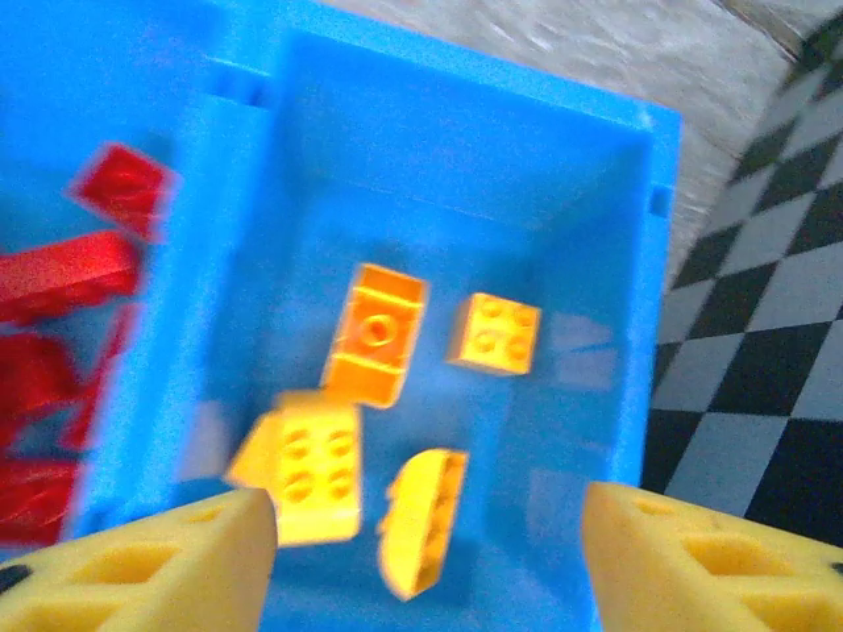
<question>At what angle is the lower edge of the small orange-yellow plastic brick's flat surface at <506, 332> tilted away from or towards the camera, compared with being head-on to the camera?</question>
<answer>Towards by 4 degrees.</answer>
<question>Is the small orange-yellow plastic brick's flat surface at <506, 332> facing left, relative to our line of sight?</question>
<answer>Nope.</answer>
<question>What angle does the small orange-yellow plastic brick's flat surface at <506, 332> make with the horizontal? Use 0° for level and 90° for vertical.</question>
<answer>4 degrees.</answer>
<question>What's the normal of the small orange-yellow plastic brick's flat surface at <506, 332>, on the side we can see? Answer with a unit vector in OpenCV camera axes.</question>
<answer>x=0.13, y=-0.09, z=-0.99</answer>
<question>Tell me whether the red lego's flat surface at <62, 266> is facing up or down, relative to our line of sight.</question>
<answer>Up.</answer>
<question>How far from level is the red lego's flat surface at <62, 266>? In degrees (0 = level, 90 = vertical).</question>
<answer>2 degrees.</answer>
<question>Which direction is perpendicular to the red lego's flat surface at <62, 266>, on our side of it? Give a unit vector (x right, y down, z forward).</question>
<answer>x=0.17, y=-0.17, z=-0.97</answer>
